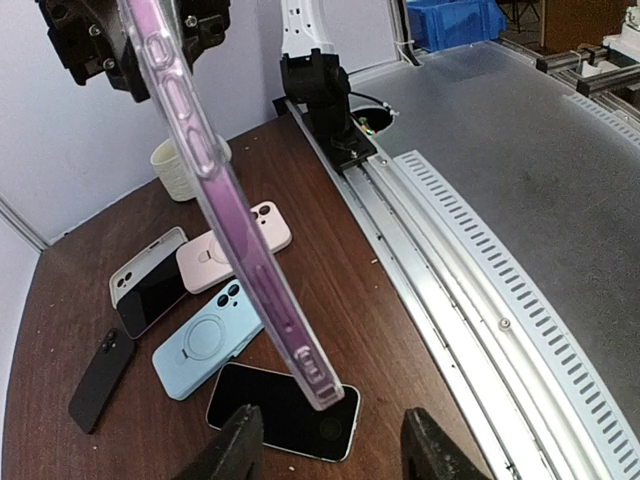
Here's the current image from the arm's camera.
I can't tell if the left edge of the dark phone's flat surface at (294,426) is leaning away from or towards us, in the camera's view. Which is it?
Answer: away
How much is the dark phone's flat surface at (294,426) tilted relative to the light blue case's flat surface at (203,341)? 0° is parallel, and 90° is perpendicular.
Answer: 2°
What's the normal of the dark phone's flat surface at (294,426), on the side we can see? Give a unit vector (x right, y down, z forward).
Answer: x=-0.25, y=-0.59, z=-0.76
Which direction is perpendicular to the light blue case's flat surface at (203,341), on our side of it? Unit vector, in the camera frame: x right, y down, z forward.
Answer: x=-0.27, y=-0.61, z=-0.75
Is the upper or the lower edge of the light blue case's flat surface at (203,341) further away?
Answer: upper
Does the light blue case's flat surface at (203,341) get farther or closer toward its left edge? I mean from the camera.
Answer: farther
